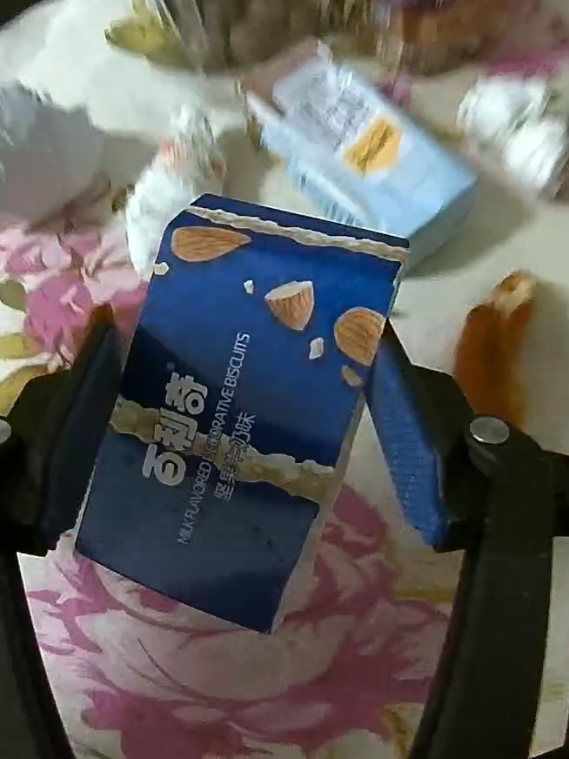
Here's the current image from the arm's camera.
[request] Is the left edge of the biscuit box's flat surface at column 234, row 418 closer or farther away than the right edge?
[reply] farther away
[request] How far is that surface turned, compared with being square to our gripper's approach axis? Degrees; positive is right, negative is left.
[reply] -18
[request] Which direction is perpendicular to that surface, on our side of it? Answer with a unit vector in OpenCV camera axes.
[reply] [-0.18, 0.00, -0.98]
